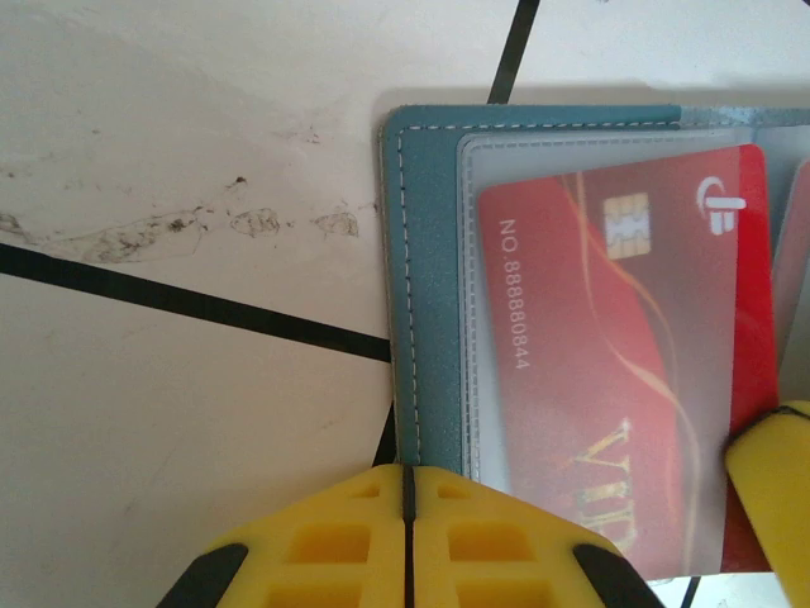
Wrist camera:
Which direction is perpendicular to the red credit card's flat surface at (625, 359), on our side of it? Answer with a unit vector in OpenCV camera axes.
(0.18, 0.19, -0.97)
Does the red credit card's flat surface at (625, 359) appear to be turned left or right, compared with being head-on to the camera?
Right.
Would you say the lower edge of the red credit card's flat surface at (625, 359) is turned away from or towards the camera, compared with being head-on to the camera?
Away.
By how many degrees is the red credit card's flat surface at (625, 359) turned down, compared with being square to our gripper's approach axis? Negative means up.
-15
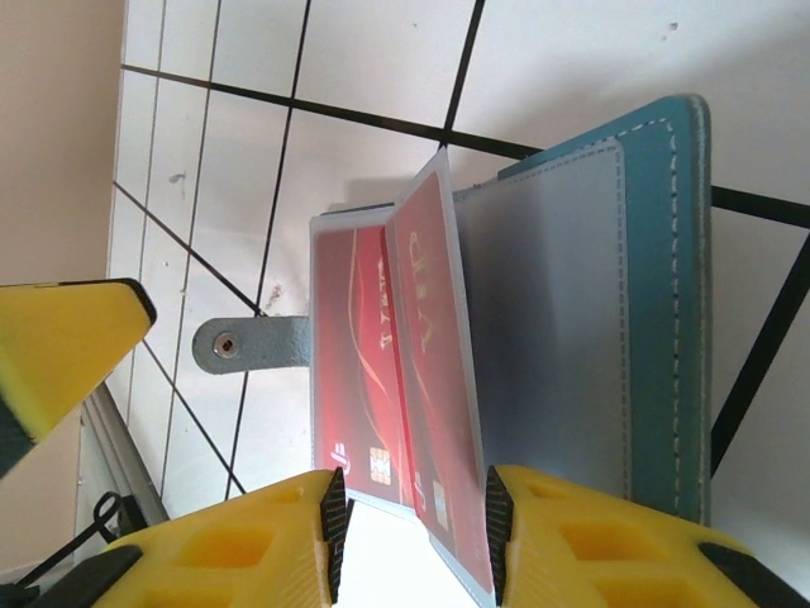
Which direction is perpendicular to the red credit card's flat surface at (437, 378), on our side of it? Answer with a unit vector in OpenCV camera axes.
(-0.96, 0.10, -0.25)
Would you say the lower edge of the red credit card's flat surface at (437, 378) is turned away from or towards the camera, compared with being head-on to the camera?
Away.
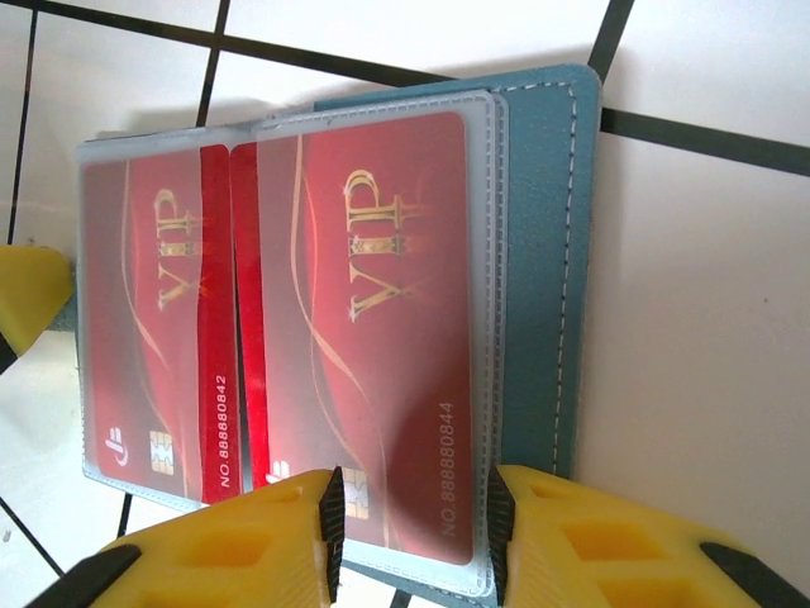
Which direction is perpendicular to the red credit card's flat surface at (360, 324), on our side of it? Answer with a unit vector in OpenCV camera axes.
(-0.46, 0.05, -0.89)
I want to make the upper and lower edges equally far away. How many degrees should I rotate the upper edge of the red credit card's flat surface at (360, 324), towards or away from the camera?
Turn it away from the camera by 6 degrees.
